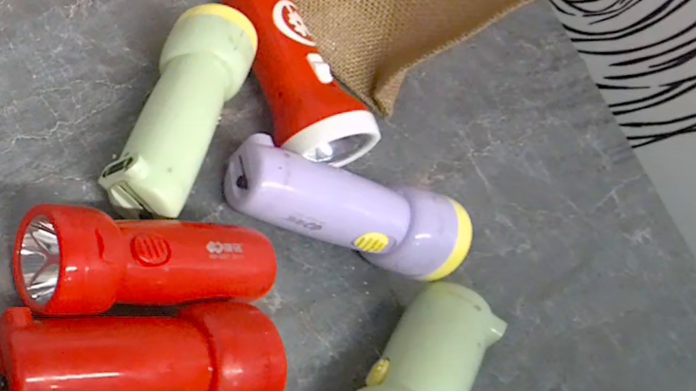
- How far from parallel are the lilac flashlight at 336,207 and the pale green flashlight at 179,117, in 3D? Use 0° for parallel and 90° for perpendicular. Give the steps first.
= Ends: right 467,254; left 226,168
Axis, left to right (right, down, forward): [0.73, 0.29, 0.62]
Other ends: upper 230,7; lower 133,220
Other axis, lower to upper: [0.19, -0.75, 0.63]
Result: 72°.
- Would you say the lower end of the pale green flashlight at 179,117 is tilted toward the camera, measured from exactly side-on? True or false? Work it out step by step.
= Ends: lower 133,220; upper 230,7
Axis, upper to lower (right, down, forward): [-0.19, 0.75, -0.63]
Result: True.
